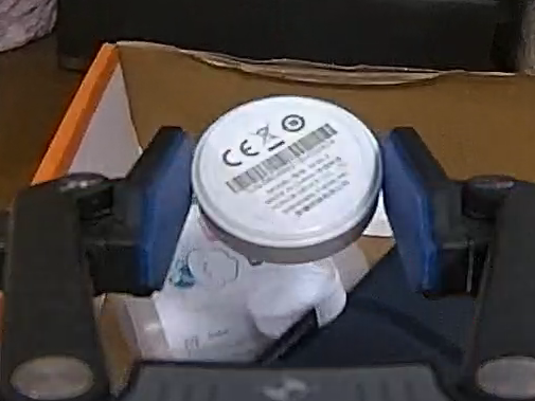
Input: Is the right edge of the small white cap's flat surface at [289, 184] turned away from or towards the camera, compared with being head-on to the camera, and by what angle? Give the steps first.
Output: Normal (right, down, forward): x=-0.07, y=-0.58, z=-0.81
Result: Towards by 3°.
